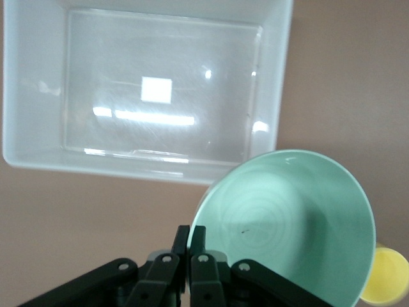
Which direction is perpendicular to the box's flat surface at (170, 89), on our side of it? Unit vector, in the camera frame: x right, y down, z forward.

[-0.02, 0.09, -1.00]

